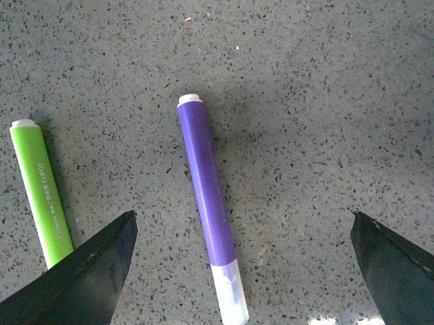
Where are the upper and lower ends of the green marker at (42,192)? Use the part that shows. (22,119) and (62,263)
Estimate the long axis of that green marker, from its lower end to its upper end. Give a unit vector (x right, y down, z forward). x=-0.30, y=-0.95, z=0.06
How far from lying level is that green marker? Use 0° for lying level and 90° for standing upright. 1°.
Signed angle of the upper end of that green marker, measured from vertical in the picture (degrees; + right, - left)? -15
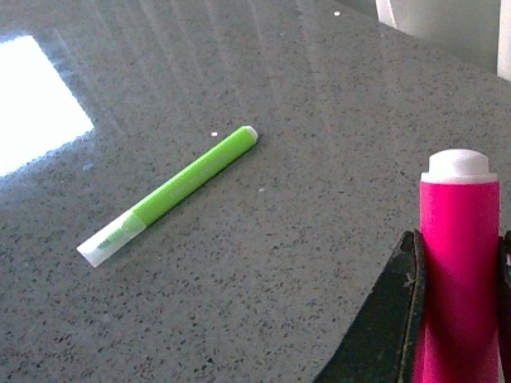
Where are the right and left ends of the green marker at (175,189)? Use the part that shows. (254,130) and (85,258)
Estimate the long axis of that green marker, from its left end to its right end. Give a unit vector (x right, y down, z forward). x=0.72, y=-0.63, z=0.30
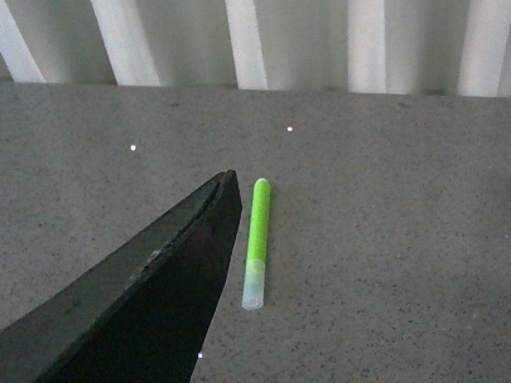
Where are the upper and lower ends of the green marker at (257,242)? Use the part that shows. (263,179) and (252,309)
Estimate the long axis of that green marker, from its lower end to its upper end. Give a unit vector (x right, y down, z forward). x=0.05, y=-0.70, z=0.72
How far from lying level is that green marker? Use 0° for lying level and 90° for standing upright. 2°.
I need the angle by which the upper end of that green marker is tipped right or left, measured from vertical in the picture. 5° right.
